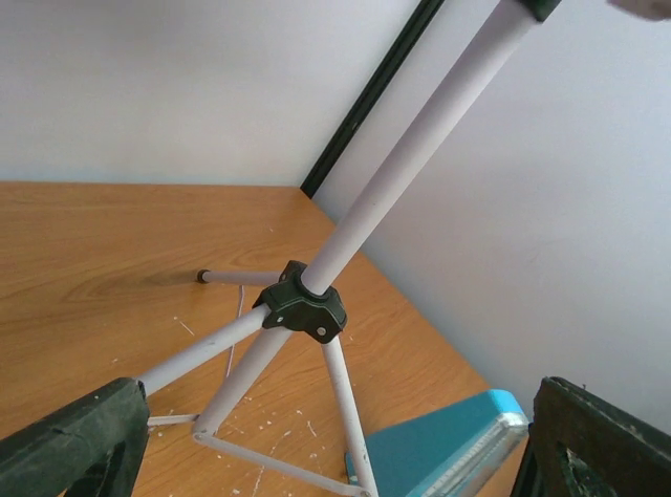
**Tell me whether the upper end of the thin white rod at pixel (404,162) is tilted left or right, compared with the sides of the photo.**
Right.

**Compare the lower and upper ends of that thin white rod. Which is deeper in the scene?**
Lower.

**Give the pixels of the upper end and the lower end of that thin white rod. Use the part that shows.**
(523,6) and (308,288)

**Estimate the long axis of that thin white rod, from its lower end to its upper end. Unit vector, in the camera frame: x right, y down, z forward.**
(0.55, -0.72, -0.43)

